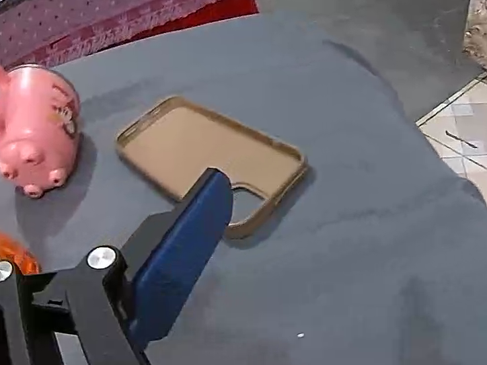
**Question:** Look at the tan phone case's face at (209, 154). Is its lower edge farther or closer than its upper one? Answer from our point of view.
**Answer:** Closer

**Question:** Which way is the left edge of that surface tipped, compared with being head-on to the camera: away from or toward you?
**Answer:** Away

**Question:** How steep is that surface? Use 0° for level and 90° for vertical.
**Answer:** 2°

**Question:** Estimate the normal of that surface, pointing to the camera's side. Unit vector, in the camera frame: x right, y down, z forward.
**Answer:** [-0.25, -0.66, -0.71]

